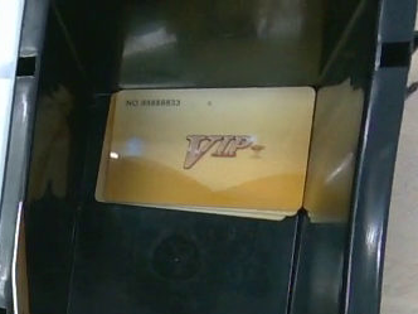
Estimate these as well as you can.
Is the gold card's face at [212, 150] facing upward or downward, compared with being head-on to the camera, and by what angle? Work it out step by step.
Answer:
Normal (right, down, forward): x=0.03, y=-0.29, z=-0.96
Result: upward by 18°
